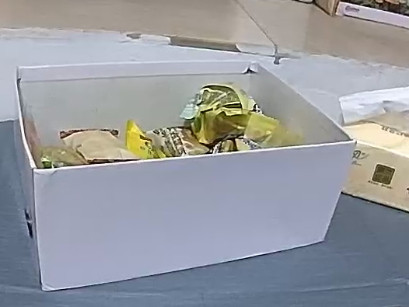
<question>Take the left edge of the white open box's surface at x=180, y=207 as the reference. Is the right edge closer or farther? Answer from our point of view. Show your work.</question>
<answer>Normal (right, down, forward): (0.39, 0.51, -0.76)
Result: farther</answer>
